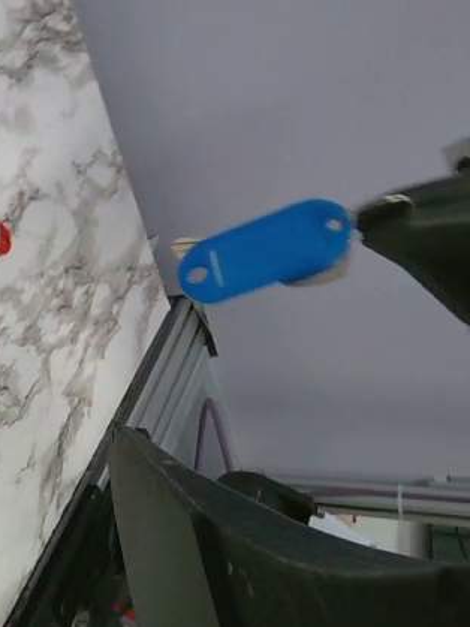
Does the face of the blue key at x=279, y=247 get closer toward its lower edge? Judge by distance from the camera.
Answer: yes
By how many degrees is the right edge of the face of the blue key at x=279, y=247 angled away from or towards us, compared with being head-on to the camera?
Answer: 3 degrees away
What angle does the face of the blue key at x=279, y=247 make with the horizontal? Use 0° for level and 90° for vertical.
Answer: 74 degrees
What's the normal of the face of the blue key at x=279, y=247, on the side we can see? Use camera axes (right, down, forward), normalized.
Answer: (0.00, -0.12, -0.99)
